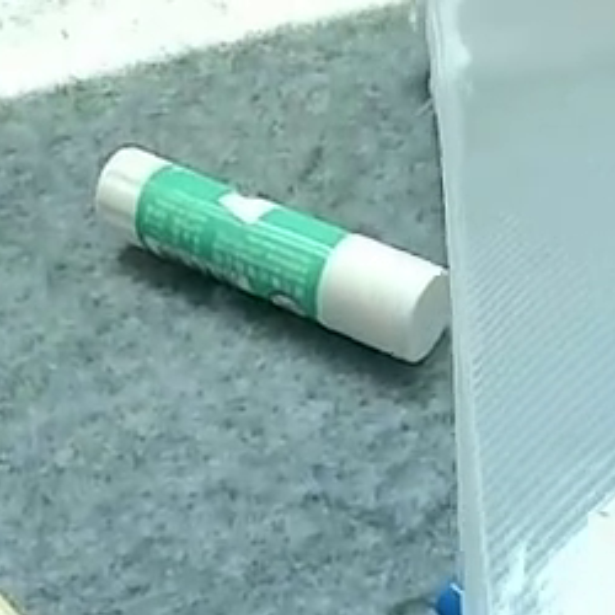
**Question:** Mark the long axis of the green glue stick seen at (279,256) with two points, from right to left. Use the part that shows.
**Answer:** (447,324) and (98,184)

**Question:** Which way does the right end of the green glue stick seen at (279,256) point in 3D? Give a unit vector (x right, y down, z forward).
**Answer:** x=0.81, y=0.32, z=-0.49

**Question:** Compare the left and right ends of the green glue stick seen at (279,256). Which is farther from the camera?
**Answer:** The left end.

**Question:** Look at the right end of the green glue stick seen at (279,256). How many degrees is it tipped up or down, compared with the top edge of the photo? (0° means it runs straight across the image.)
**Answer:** 22 degrees down.

